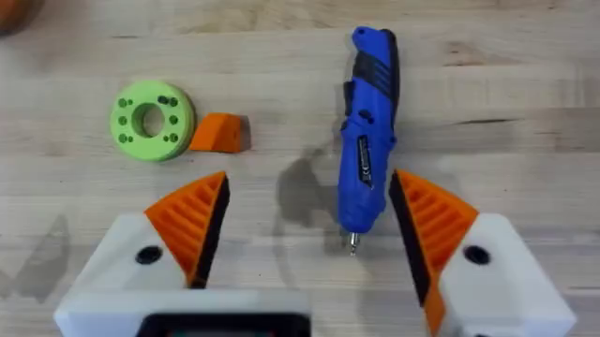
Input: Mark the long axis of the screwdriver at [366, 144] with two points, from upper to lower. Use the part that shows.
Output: [382, 27] and [352, 255]
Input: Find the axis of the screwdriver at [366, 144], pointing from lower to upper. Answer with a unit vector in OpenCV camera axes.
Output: [0.13, -0.99, 0.01]
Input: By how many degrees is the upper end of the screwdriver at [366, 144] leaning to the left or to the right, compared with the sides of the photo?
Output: 8° to the right.
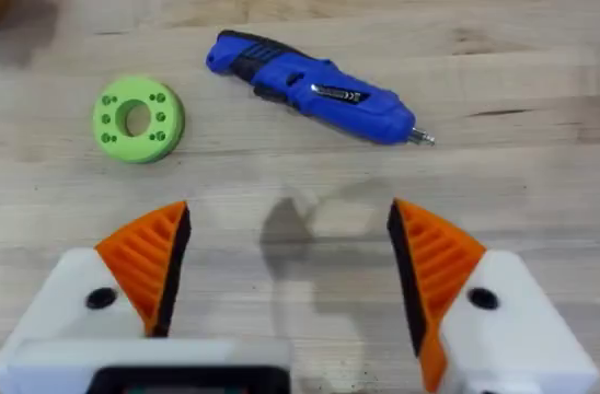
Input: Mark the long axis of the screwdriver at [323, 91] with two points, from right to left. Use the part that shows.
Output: [434, 142] and [212, 41]
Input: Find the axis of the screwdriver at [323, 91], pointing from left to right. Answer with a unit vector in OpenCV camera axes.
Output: [0.89, 0.45, -0.11]
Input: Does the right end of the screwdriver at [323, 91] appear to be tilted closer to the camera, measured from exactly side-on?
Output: Yes.
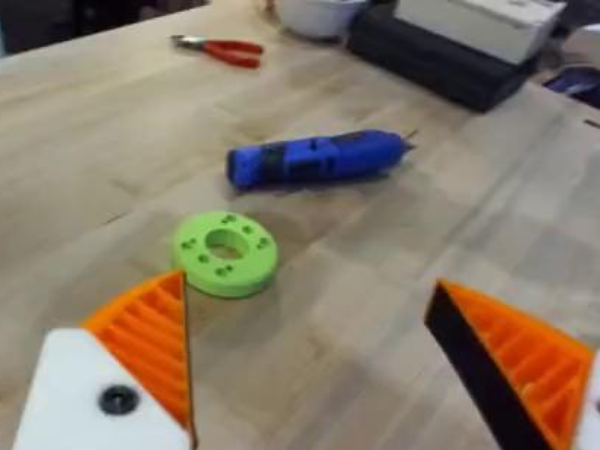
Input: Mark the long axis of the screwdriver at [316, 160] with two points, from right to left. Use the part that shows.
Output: [413, 148] and [227, 172]
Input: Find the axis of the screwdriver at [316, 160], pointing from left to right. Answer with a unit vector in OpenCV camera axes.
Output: [0.87, -0.14, 0.47]
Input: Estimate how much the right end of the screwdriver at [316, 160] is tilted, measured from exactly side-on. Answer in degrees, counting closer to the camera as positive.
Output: -31
